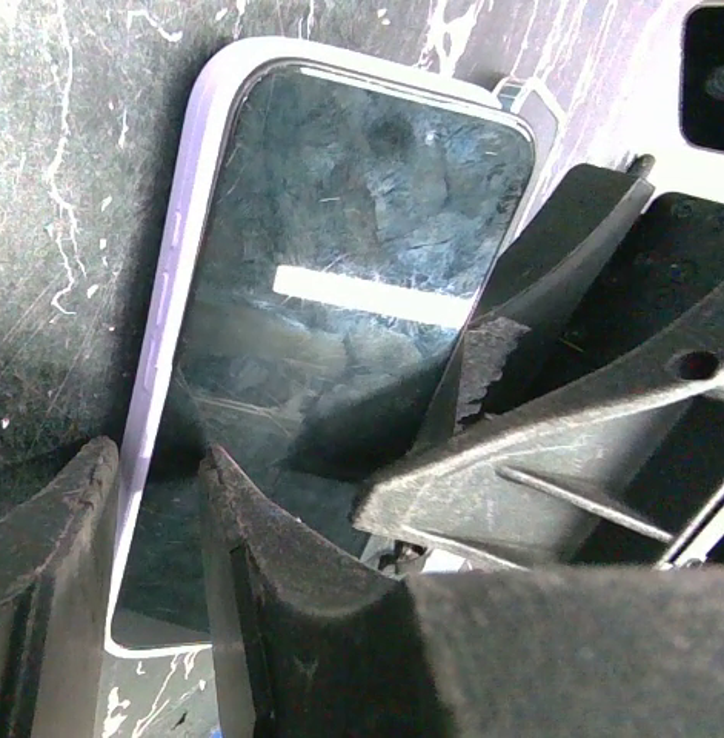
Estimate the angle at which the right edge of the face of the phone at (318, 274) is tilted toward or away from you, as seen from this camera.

away from me by 31 deg

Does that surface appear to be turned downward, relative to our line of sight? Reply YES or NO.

YES

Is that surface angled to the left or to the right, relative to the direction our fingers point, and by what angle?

to the right by 19 deg

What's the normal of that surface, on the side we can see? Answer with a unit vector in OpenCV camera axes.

x=0.52, y=0.46, z=-0.71

